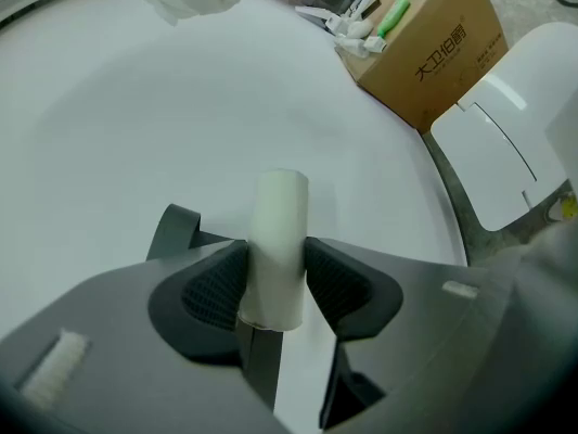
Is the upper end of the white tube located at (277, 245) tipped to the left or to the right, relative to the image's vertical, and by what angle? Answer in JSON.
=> {"direction": "right", "degrees": 5}
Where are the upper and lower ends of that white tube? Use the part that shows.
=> (284, 169) and (269, 331)
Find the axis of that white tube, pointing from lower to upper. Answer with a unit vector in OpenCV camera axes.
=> [0.08, -1.00, -0.02]
